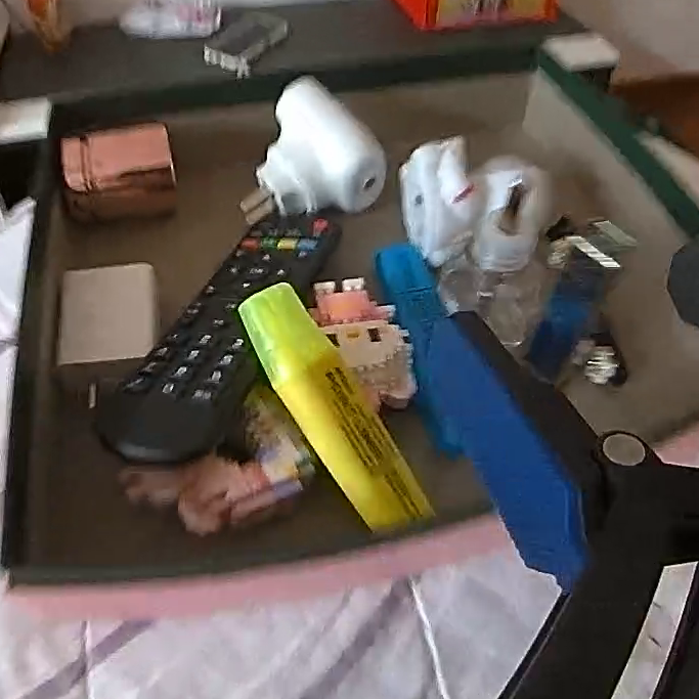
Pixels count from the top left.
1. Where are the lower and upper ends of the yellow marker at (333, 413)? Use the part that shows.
(408, 531) and (257, 293)
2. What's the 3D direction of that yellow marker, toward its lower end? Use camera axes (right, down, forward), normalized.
x=0.55, y=0.84, z=0.00
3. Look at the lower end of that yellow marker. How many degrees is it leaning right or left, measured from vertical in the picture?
32° right
